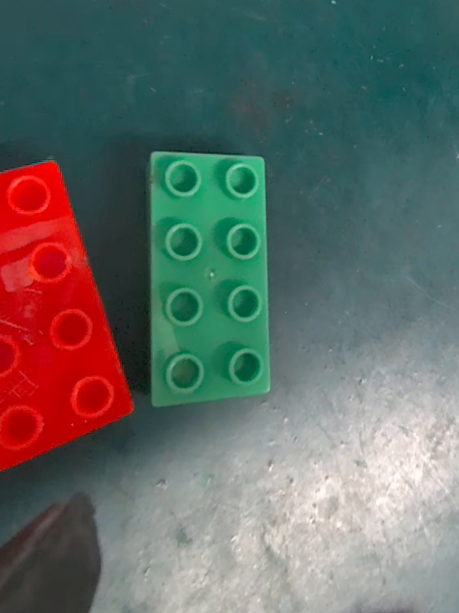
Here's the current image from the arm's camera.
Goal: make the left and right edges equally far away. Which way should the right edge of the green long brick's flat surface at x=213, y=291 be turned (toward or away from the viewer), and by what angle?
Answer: Turn it toward the viewer by 7 degrees
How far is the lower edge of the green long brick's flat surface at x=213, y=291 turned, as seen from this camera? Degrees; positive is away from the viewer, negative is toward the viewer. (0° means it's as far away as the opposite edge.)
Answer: -2
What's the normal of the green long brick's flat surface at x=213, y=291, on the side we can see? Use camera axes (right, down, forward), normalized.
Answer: [0.15, -0.01, -0.99]
